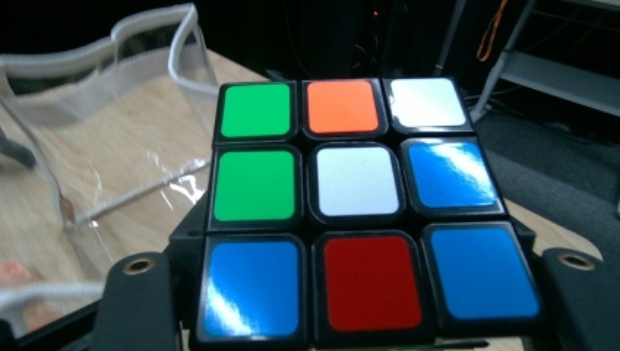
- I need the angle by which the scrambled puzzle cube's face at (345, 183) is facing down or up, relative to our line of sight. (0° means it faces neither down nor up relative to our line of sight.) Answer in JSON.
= {"direction": "up", "degrees": 31}
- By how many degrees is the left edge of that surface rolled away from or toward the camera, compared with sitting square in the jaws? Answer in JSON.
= {"direction": "away", "degrees": 1}
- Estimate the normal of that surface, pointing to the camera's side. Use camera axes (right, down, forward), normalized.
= [-0.01, -0.53, -0.85]
